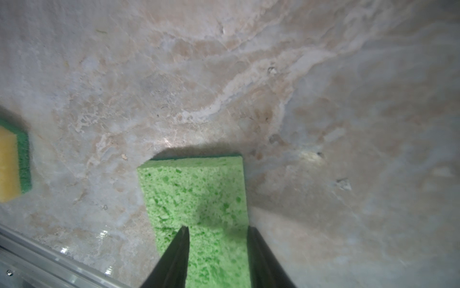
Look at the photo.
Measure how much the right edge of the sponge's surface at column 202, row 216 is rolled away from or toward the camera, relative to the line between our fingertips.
13° toward

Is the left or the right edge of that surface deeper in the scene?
Left

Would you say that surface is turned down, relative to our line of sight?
Yes

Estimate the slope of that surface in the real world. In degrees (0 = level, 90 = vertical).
2°

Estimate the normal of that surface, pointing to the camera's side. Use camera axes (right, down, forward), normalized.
(-0.14, 0.28, -0.95)

